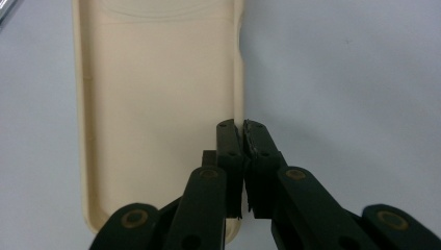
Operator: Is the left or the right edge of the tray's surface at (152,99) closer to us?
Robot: right
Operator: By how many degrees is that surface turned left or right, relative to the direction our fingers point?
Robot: left by 5°
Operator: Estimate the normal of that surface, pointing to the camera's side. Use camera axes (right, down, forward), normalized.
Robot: [-0.08, 0.08, -0.99]
